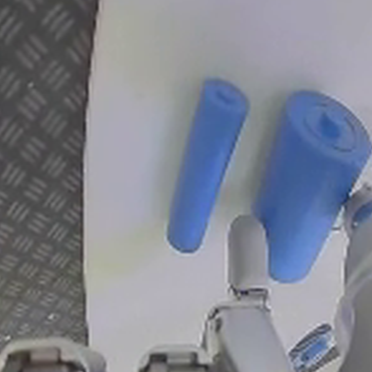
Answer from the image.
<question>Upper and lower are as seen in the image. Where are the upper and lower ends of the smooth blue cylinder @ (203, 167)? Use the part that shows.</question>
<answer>(230, 84) and (179, 251)</answer>
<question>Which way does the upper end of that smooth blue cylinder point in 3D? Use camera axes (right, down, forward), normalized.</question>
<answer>[0.26, -0.78, -0.57]</answer>
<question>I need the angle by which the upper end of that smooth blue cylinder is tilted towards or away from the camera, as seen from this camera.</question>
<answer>towards by 33°</answer>
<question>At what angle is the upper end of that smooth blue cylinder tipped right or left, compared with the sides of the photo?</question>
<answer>right by 17°</answer>
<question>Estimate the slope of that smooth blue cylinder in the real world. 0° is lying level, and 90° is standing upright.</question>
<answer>1°</answer>
